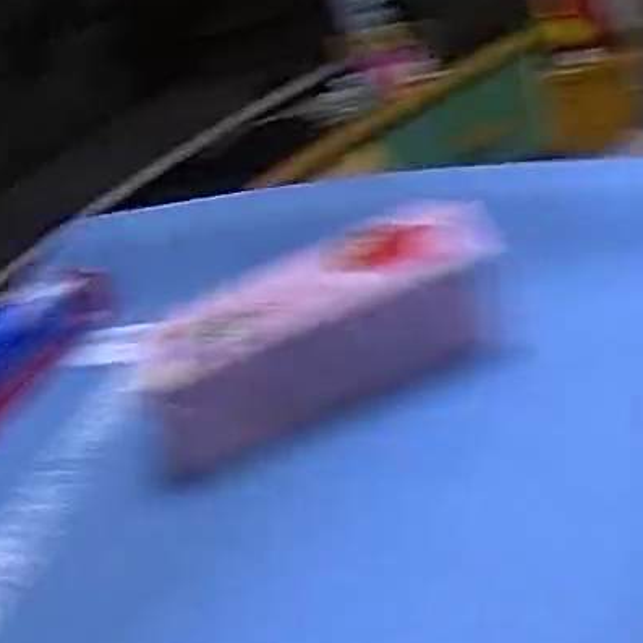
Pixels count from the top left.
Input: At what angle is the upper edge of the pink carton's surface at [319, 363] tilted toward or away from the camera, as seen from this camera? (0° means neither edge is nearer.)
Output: Toward by 28°
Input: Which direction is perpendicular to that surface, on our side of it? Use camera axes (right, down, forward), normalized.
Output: (0.09, 0.43, -0.90)
